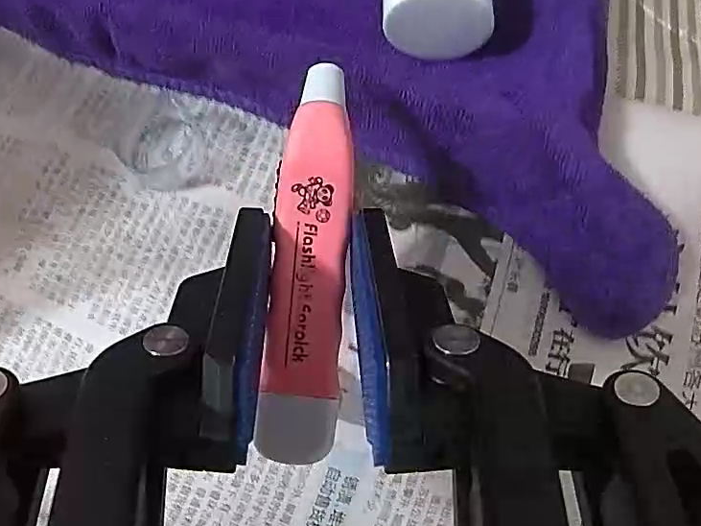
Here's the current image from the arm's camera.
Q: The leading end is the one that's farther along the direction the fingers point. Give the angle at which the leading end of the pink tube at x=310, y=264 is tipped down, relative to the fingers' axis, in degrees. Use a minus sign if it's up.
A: -44
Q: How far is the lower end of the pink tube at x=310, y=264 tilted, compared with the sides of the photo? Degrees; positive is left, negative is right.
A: 4
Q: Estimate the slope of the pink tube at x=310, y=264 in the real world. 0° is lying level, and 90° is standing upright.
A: 2°
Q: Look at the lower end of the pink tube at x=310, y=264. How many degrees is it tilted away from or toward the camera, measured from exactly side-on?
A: Toward the camera by 14°
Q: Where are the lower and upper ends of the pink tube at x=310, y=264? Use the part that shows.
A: x=295, y=463 and x=324, y=63
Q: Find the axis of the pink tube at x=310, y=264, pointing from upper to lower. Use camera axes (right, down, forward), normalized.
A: [-0.04, 0.97, -0.22]
